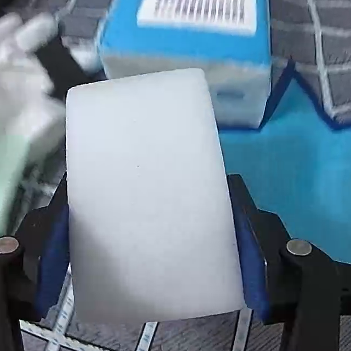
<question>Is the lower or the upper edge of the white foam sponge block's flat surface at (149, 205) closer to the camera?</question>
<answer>Lower.</answer>
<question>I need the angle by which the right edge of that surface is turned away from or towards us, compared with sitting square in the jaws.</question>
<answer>5° towards.</answer>
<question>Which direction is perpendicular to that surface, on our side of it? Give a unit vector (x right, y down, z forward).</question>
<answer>(-0.01, -0.26, -0.97)</answer>
